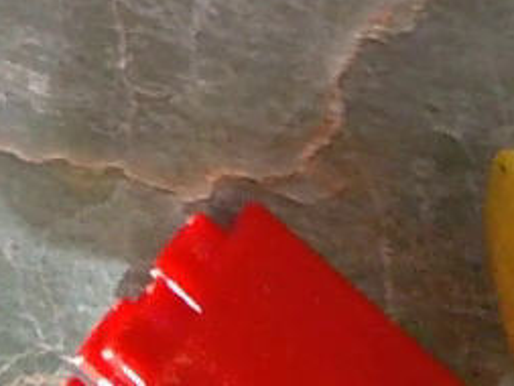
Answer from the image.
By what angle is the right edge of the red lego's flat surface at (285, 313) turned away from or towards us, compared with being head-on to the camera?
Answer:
10 deg away
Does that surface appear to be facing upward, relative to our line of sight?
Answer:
Yes
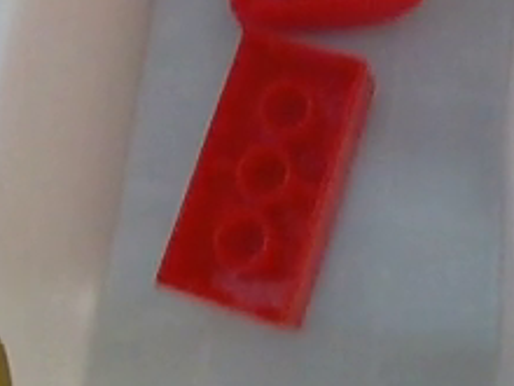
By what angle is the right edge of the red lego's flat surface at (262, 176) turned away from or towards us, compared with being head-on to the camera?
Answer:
8 deg towards
